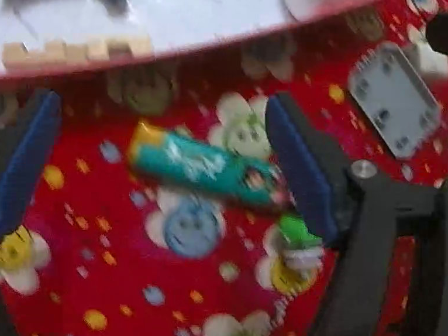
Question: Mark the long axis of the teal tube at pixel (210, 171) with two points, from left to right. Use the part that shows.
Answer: (130, 141) and (291, 195)

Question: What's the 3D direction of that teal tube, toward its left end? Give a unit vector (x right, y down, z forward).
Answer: [-0.93, -0.33, -0.19]

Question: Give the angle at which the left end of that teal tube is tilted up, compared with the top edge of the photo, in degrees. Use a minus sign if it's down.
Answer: 18

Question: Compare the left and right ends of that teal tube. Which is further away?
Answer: The right end

